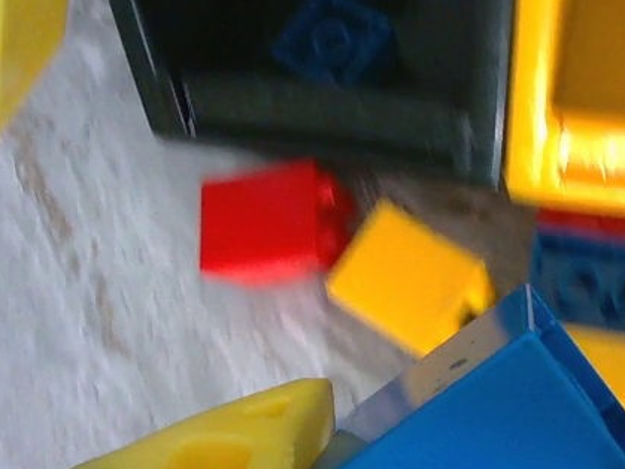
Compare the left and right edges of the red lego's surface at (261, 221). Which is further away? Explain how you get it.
Normal (right, down, forward): [-0.36, -0.22, -0.91]
Result: The left edge
